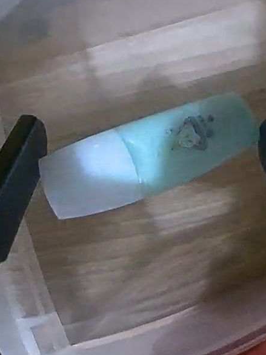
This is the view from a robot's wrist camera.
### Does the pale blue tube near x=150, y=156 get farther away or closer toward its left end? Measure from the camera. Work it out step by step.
Ends: left x=46, y=196; right x=252, y=110
Axis, right to left (right, down, forward): x=-0.91, y=0.39, z=-0.13
Result: Closer

